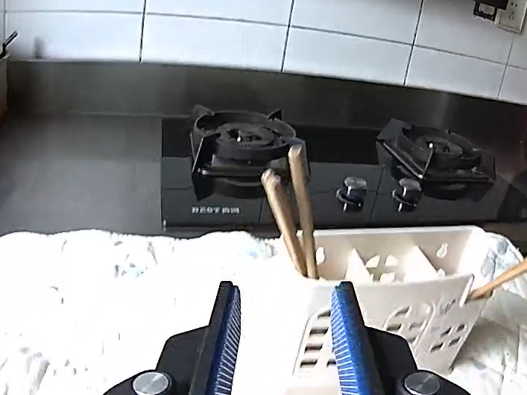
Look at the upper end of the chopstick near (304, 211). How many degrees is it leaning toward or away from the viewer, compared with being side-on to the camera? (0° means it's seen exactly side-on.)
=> 42° toward
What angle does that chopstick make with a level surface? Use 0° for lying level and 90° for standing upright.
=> 70°
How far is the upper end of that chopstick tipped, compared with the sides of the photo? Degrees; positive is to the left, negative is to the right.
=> 8
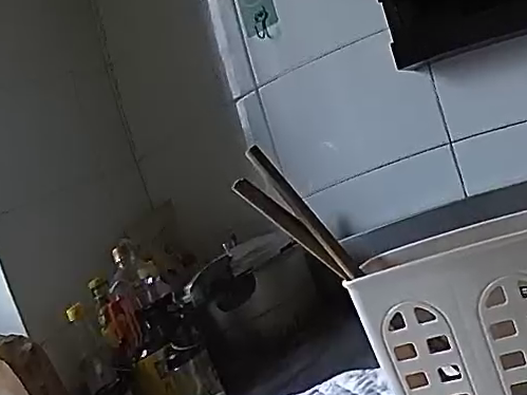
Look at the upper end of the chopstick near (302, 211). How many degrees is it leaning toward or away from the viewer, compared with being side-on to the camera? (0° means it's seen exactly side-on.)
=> 6° away
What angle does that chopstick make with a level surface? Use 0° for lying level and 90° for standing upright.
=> 71°
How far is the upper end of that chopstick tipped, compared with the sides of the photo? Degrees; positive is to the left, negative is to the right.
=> 39
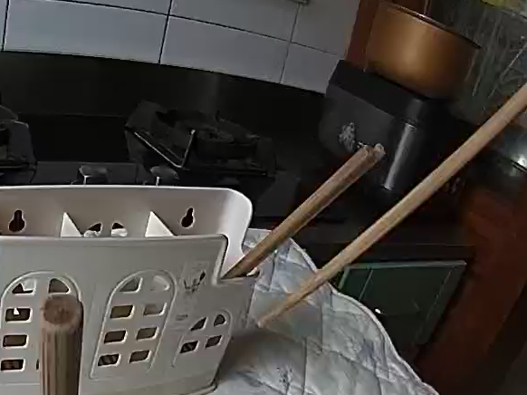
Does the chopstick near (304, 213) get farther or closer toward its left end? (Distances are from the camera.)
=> farther
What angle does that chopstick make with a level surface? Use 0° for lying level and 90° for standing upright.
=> 62°
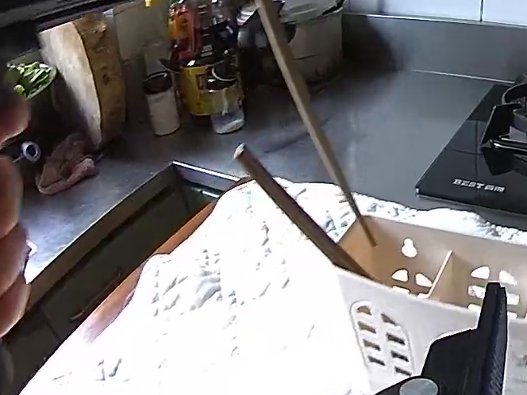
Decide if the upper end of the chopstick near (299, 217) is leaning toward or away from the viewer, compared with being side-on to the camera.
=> toward
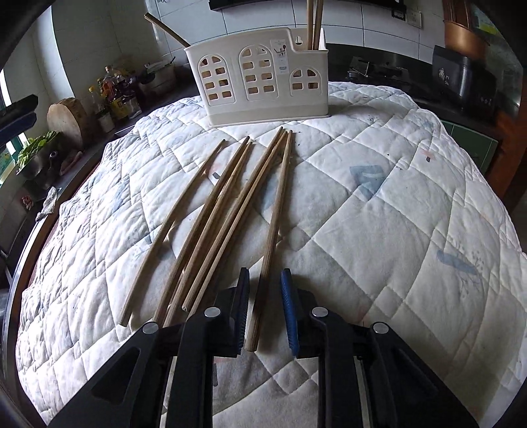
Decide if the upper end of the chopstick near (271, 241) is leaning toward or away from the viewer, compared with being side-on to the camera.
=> away
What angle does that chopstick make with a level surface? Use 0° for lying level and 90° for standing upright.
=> 0°
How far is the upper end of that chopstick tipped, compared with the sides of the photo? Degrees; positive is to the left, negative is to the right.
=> -11
